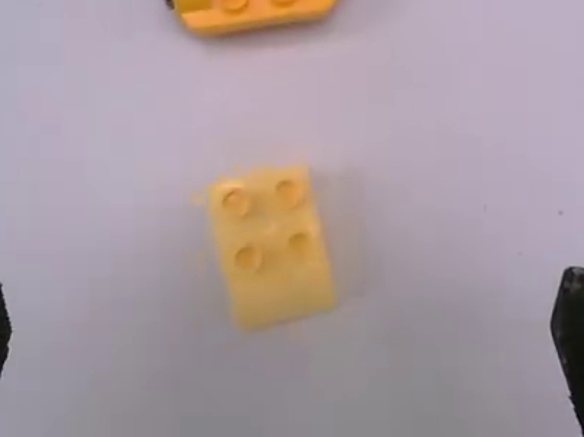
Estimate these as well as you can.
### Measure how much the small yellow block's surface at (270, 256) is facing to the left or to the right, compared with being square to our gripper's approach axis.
Right by 3 degrees.

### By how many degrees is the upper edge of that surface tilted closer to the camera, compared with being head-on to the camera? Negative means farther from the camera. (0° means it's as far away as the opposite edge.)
7

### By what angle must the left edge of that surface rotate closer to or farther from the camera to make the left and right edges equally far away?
Turn it farther from the camera by 1 degree.

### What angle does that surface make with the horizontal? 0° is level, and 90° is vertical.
2 degrees.

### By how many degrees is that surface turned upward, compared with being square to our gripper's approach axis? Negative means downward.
35

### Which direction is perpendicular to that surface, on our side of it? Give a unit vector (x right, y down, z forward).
(0.06, 0.06, -1.00)

